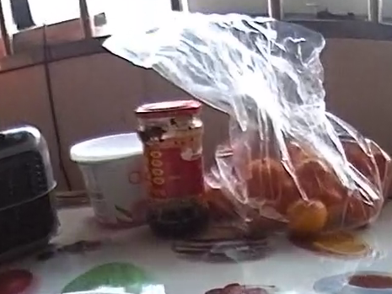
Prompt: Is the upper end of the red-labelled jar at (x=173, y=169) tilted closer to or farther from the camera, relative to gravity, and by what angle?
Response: 0 deg.

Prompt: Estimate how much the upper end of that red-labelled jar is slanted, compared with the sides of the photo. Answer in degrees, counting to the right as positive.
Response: -3

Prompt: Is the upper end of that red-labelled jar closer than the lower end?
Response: Yes.

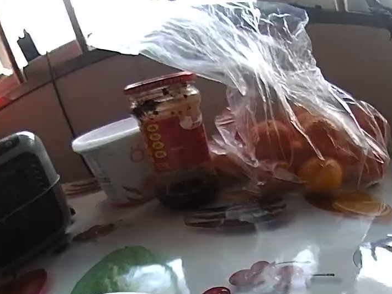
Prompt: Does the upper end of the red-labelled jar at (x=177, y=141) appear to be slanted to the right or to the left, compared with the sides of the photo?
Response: To the left.

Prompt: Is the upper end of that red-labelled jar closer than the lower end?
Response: Yes.

